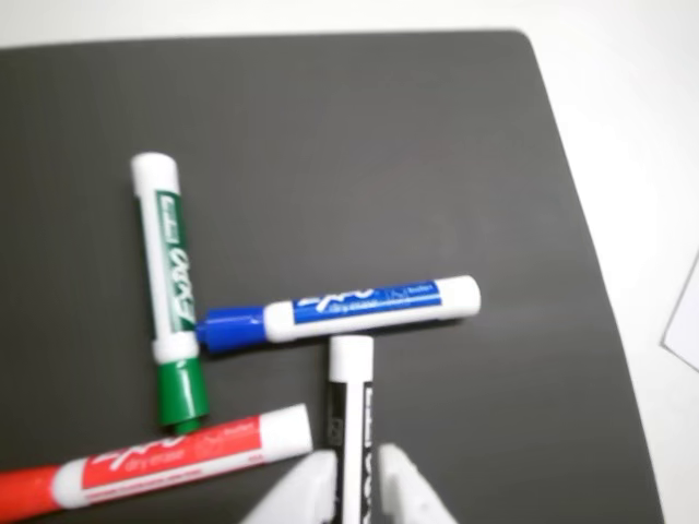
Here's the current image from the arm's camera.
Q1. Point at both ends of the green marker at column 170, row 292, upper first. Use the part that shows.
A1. column 154, row 153 and column 185, row 433

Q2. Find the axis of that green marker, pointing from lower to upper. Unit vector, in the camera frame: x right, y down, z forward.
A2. (-0.19, -0.96, 0.20)

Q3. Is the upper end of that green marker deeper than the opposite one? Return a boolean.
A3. true

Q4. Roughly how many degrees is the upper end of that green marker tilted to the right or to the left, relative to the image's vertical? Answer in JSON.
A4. {"direction": "left", "degrees": 6}

